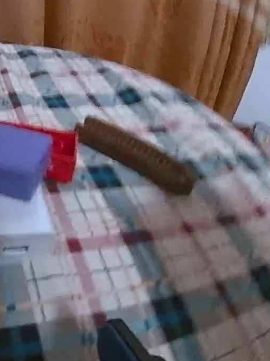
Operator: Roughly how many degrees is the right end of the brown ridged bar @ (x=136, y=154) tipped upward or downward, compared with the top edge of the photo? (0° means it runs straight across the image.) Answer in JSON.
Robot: {"direction": "down", "degrees": 30}
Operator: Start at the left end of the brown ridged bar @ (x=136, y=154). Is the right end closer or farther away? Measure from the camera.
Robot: Closer.
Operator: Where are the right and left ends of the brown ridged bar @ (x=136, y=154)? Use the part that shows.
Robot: (x=192, y=190) and (x=77, y=123)
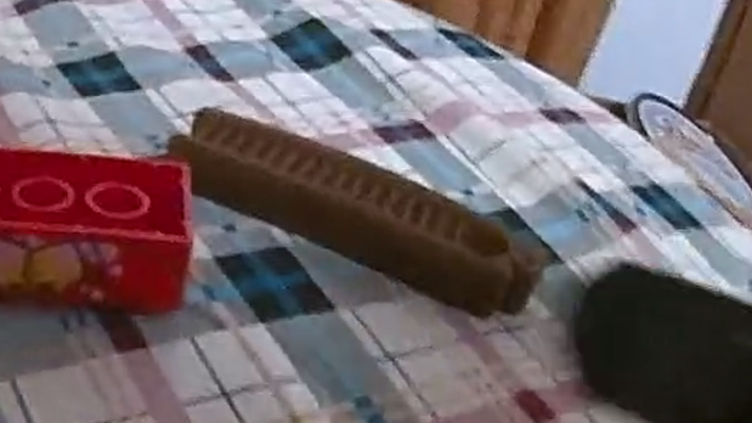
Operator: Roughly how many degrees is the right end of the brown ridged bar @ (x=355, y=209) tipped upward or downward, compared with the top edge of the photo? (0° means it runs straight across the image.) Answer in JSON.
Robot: {"direction": "down", "degrees": 24}
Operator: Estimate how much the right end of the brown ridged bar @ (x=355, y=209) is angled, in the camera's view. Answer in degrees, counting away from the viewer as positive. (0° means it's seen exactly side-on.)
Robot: -8
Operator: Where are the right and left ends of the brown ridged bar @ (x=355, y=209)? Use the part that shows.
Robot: (x=530, y=295) and (x=174, y=134)
